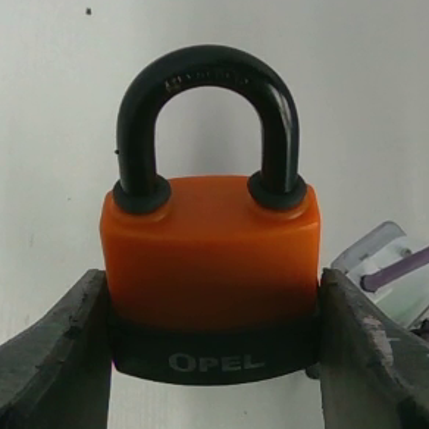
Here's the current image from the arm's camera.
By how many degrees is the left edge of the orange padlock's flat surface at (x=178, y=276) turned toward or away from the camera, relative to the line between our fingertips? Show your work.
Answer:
Normal (right, down, forward): (-0.02, 0.47, -0.88)
Line between the fingertips: (1.00, -0.01, -0.02)
Result: 0 degrees
